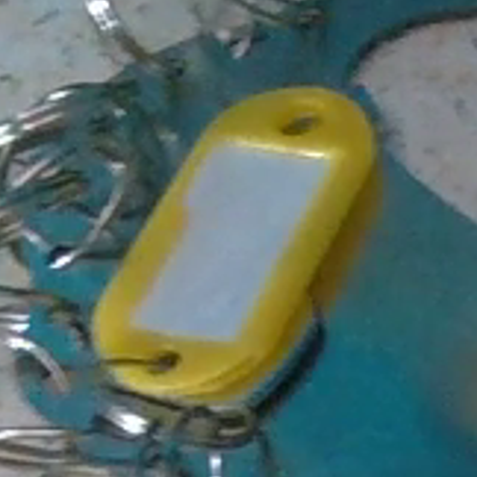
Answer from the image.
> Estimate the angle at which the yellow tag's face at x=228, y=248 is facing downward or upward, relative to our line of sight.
46° upward
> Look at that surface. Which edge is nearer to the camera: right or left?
the right edge
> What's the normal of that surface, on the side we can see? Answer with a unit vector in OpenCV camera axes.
[-0.23, -0.70, -0.67]
